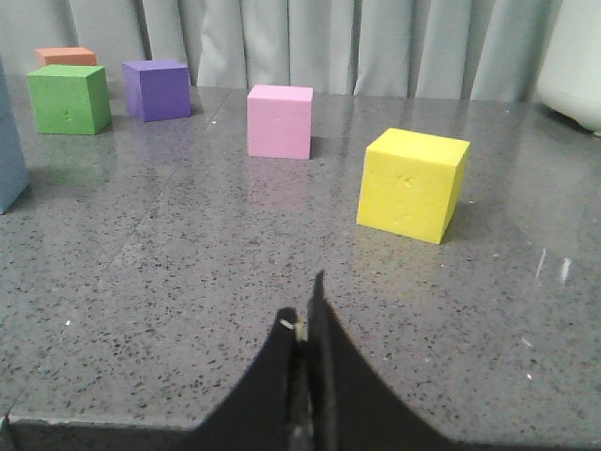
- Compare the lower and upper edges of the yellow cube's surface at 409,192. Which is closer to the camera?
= upper
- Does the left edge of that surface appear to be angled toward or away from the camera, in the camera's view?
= away
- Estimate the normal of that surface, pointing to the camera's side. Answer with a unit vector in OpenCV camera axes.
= [-0.44, 0.40, -0.81]
